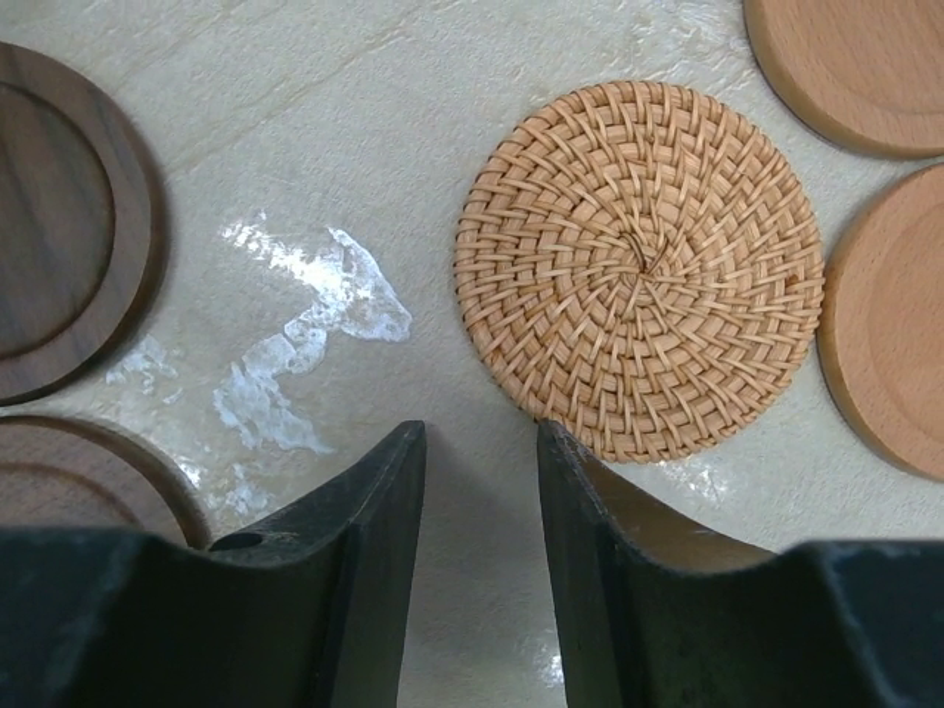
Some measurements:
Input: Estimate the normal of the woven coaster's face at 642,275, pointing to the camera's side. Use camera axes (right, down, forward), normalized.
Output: x=0.01, y=-0.03, z=-1.00
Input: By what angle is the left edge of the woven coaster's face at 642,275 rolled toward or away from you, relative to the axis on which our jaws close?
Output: Toward me by 2 deg.
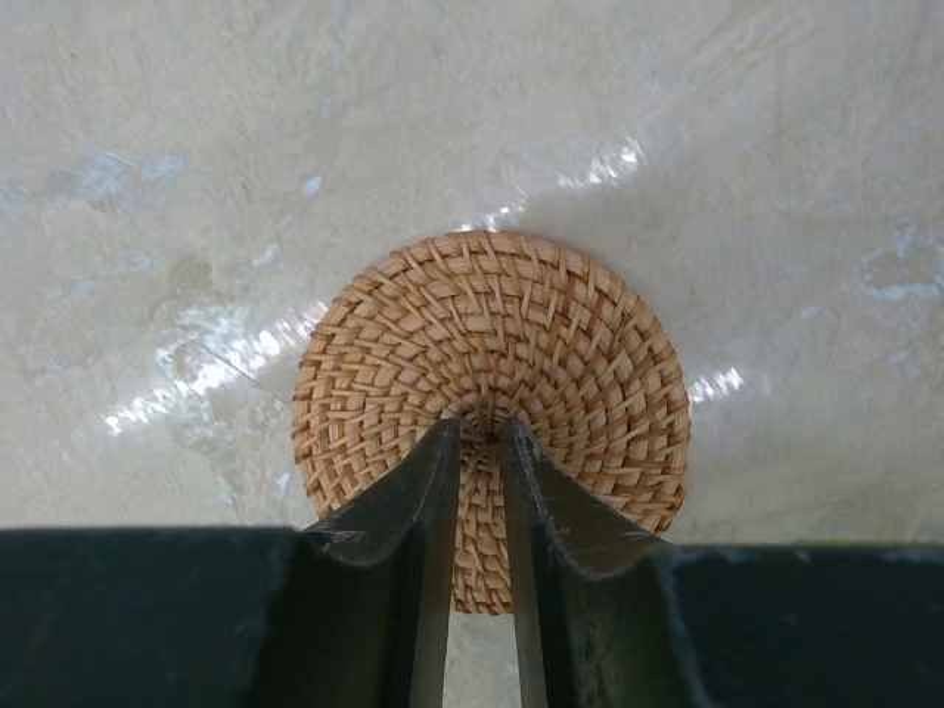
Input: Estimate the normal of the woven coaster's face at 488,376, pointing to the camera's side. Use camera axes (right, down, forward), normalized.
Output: x=-0.20, y=0.13, z=-0.97
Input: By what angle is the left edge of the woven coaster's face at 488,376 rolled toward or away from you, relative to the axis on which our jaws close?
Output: Away from me by 10 deg.
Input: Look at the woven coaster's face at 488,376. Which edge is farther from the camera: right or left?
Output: The left edge.
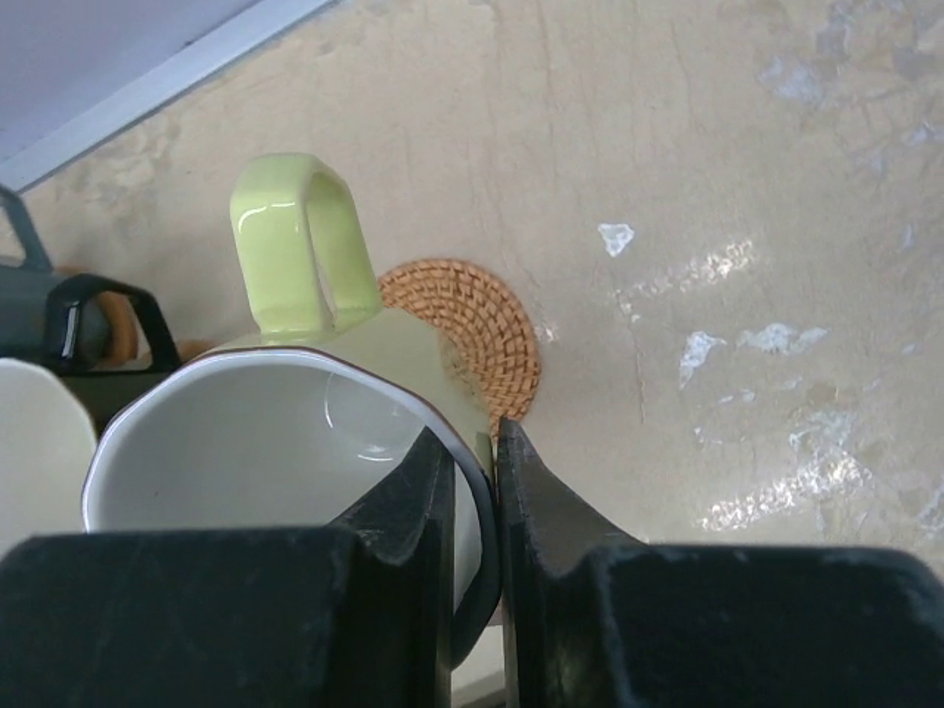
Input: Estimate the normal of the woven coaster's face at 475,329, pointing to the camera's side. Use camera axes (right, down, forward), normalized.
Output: x=-0.18, y=0.02, z=-0.98
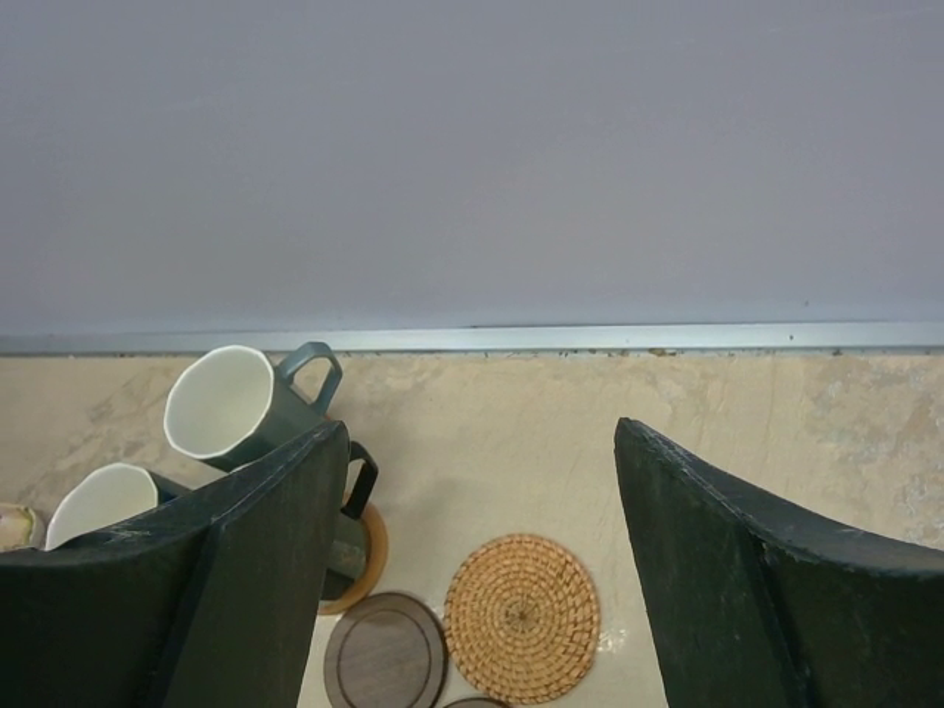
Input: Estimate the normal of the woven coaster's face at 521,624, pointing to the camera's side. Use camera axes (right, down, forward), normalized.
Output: x=-0.25, y=-0.46, z=-0.85
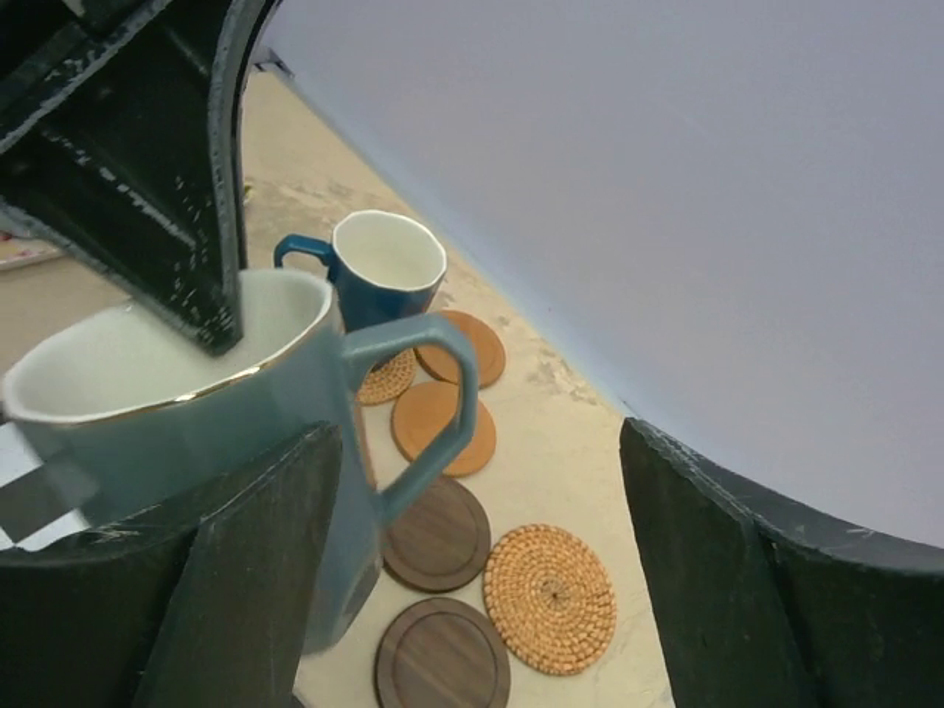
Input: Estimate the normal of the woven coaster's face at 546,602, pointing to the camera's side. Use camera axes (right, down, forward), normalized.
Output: x=0.35, y=-0.61, z=-0.71
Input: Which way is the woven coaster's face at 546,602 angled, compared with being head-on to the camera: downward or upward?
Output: Upward.
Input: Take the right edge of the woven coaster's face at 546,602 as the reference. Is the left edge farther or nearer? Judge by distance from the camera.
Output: Nearer.
